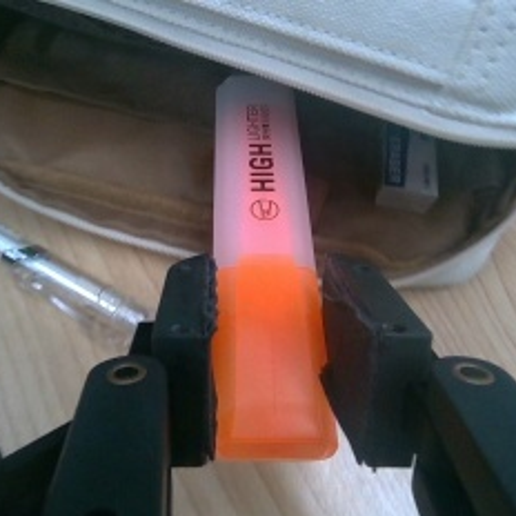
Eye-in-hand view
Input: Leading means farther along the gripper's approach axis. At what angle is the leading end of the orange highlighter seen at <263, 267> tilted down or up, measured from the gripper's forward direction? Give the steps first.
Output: Ends: upper <252, 74>; lower <274, 460>
Axis, lower to upper (right, down, forward): [-0.04, -0.84, 0.54]
Fingers: [-0.07, -0.29, 0.95]
Result: 40° up
